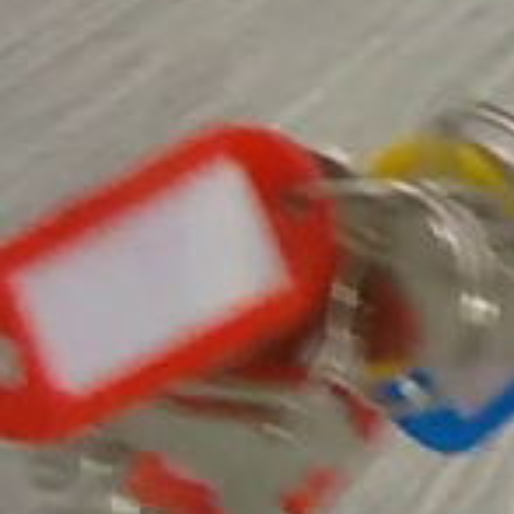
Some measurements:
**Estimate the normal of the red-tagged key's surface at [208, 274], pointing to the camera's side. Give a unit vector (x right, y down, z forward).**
(-0.45, -0.05, -0.89)

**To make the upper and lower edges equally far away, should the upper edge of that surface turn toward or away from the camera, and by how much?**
turn it toward the camera by 3 degrees

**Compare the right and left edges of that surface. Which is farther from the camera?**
left

